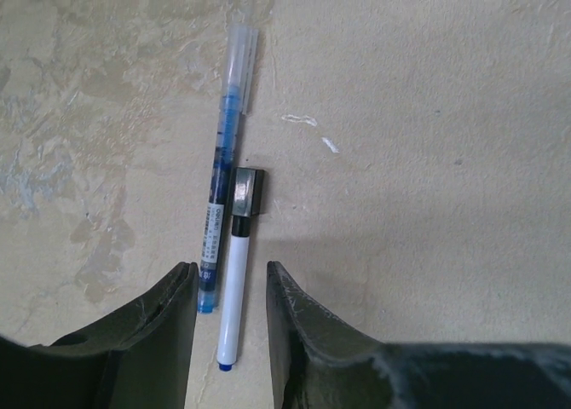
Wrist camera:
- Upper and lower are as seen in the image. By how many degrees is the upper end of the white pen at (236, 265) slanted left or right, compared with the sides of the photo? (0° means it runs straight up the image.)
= 7° right.
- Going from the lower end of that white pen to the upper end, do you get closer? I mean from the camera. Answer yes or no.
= Yes.
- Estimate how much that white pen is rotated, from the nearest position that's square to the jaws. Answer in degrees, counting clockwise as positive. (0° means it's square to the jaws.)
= 8
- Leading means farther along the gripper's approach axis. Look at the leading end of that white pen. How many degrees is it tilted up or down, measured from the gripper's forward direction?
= 52° up.
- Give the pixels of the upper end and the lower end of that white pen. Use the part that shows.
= (248, 168) and (224, 371)
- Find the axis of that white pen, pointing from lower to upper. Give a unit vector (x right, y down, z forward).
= x=0.14, y=-0.98, z=-0.16
